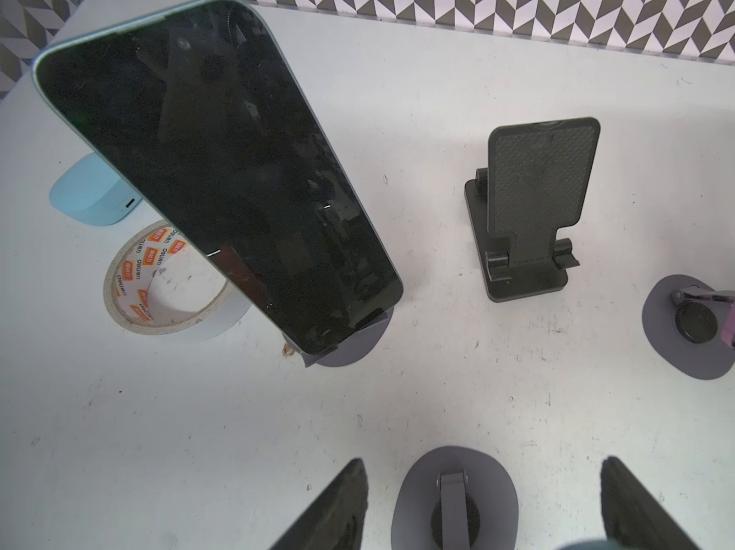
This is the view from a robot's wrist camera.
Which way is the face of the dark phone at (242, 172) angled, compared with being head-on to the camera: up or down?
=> Down.
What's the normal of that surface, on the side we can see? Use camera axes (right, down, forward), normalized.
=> x=0.34, y=0.42, z=-0.84
